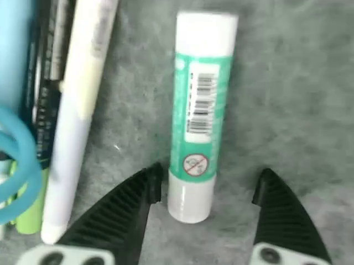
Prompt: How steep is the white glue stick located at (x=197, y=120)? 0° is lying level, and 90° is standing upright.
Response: 0 degrees

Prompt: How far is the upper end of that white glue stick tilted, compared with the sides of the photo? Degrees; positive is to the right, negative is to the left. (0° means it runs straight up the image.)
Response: 6

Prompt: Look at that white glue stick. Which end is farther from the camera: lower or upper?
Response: Lower

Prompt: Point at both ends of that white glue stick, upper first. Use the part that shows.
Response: (x=209, y=12) and (x=187, y=223)

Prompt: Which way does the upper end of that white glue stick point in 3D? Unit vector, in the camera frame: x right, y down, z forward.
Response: (0.07, -0.92, -0.40)

